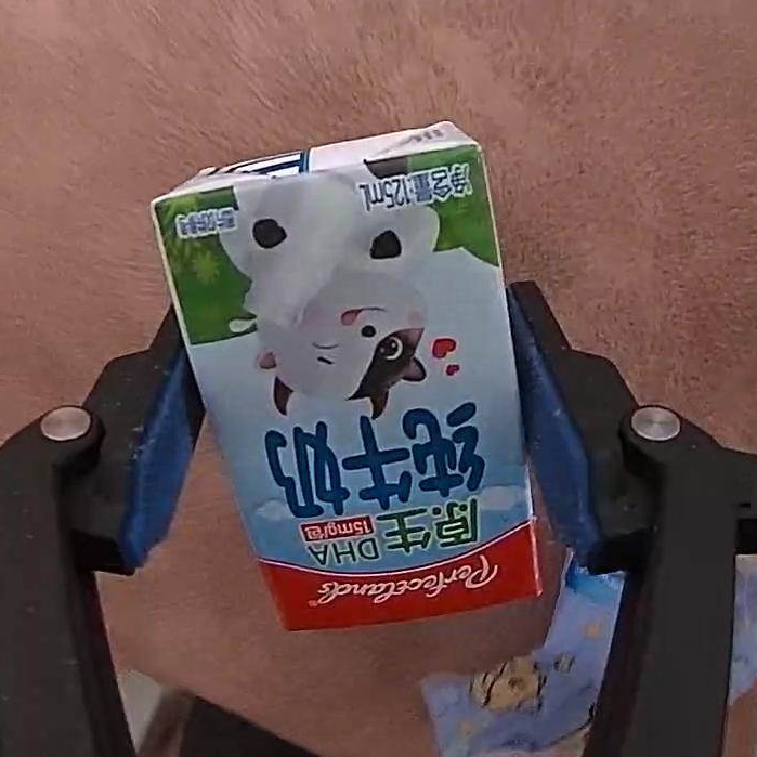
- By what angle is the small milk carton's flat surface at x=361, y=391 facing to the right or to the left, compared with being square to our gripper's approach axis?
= to the left by 1 degree
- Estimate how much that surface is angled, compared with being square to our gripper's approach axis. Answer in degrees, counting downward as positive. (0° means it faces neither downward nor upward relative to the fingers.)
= -16
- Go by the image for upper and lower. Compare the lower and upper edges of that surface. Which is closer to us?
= the upper edge
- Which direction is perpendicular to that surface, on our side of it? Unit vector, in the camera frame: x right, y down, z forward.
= x=0.03, y=0.37, z=-0.93
